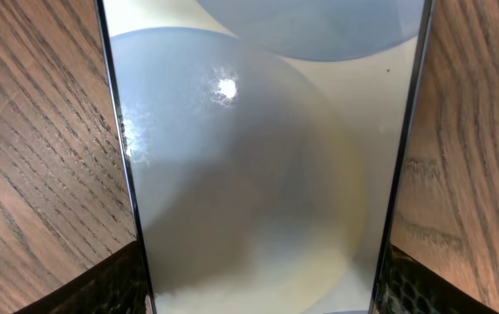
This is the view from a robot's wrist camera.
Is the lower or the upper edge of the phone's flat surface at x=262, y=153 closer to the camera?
Upper.
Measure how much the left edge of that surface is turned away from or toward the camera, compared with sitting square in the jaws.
0 degrees.
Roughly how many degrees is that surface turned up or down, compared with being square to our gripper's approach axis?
7 degrees up.
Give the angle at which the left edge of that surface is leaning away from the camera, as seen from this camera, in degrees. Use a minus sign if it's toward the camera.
2
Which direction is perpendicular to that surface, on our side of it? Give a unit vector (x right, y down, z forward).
[-0.07, 0.32, -0.94]
